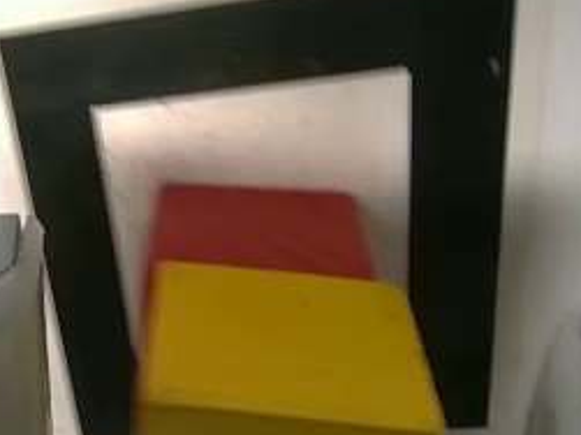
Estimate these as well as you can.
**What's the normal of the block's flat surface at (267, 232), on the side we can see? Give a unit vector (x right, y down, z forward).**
x=0.10, y=-0.87, z=-0.48

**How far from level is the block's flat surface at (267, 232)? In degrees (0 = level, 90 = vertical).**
87°

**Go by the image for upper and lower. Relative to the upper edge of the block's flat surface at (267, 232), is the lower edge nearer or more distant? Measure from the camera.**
Nearer

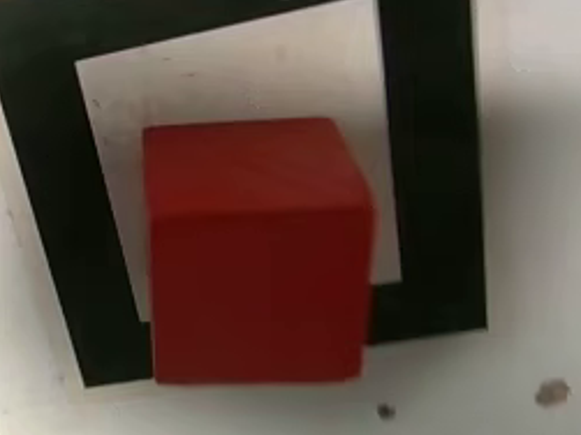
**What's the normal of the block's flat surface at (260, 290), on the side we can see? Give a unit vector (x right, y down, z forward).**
x=0.17, y=0.51, z=-0.84

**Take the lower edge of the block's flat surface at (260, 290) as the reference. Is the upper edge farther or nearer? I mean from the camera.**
Nearer

